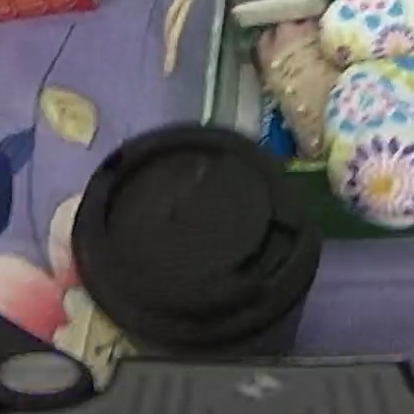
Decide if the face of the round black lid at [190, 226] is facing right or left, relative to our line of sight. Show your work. Normal (right, down, forward): x=-0.16, y=-0.55, z=-0.82
Result: left
